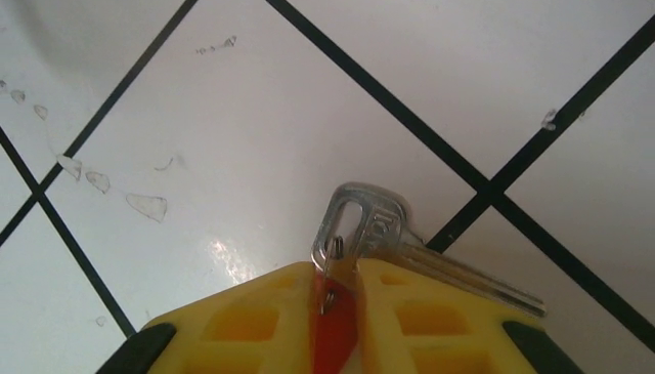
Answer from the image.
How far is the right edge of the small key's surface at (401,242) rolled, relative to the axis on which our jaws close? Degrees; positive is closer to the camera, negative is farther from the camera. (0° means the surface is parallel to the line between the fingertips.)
17
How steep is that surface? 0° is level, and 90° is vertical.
0 degrees
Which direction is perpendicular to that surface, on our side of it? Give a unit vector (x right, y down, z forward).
[-0.30, 0.01, -0.95]
